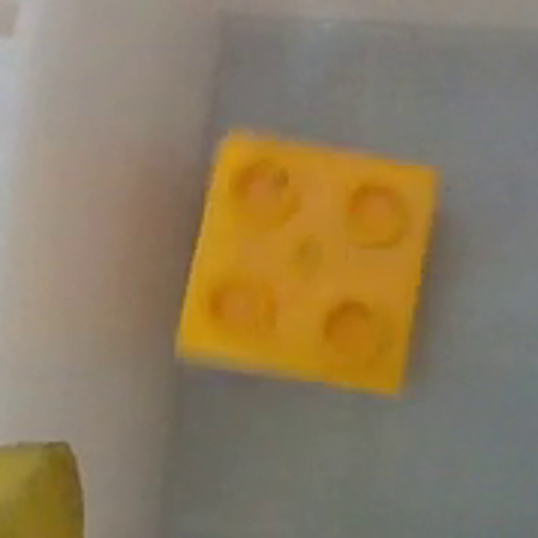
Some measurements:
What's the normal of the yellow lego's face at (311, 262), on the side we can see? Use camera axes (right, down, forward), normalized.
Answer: (-0.06, -0.13, -0.99)
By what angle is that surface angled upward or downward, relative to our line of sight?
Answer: 7° up
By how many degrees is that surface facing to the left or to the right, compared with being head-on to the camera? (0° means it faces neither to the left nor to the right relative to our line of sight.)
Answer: 2° left
